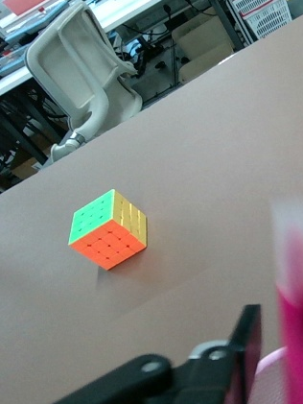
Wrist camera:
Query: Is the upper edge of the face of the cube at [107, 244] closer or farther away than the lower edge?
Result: Closer
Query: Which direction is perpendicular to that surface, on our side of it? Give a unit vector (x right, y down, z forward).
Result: [0.04, 0.61, -0.79]
